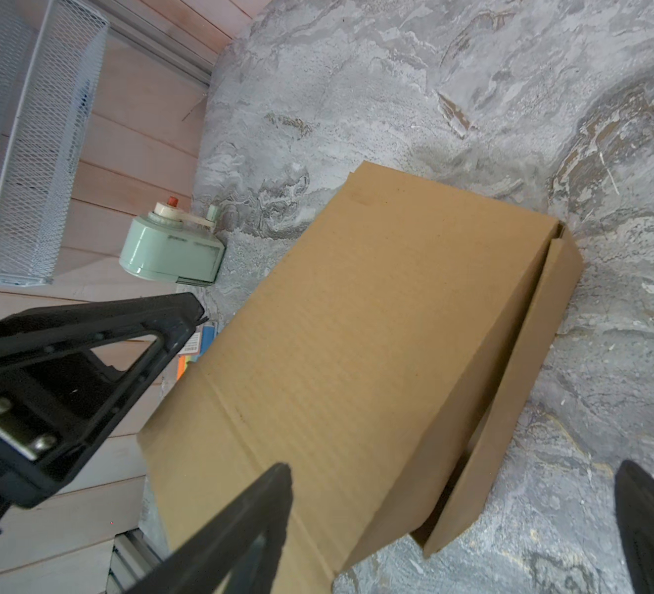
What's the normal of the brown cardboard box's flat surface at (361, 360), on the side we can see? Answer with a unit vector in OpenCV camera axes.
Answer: x=-0.61, y=-0.47, z=-0.63
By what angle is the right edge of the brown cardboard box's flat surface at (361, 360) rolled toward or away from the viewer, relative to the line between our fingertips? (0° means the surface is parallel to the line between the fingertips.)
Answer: 21 deg toward
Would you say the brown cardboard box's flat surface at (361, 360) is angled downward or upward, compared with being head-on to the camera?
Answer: up
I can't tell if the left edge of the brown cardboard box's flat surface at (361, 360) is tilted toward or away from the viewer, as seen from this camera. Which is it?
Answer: away
